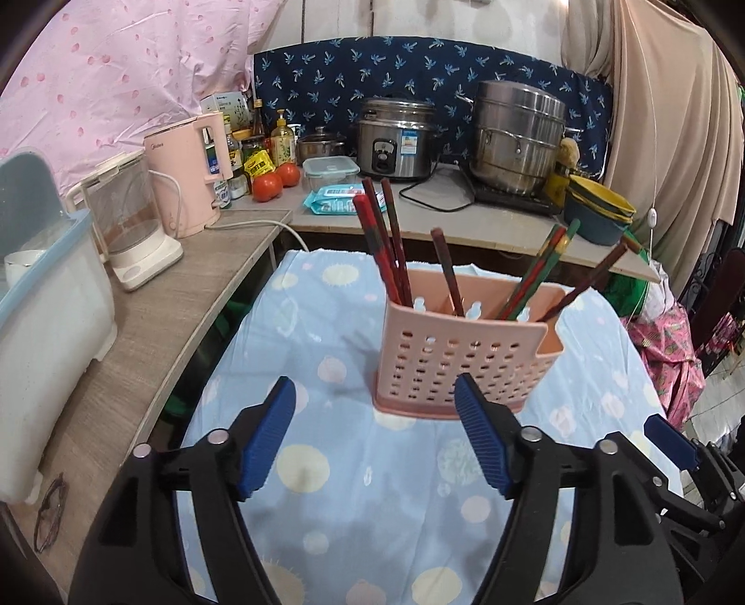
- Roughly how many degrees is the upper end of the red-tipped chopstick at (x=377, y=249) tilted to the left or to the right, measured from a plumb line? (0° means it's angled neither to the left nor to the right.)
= 17° left
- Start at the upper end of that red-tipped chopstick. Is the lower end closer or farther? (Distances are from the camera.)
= Farther
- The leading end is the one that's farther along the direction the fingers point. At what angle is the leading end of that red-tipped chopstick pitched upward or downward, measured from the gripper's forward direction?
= 51° down
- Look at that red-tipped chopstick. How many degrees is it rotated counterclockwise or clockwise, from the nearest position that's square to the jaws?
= 20° CCW
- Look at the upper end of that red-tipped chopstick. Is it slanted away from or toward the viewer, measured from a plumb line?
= Toward
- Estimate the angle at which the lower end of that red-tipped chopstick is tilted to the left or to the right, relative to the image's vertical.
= 20° right
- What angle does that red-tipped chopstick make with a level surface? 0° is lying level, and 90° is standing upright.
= 69°
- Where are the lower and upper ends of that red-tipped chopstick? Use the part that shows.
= (x=397, y=305) and (x=357, y=195)
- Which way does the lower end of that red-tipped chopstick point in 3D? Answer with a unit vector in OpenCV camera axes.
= (0.26, 0.56, 0.79)
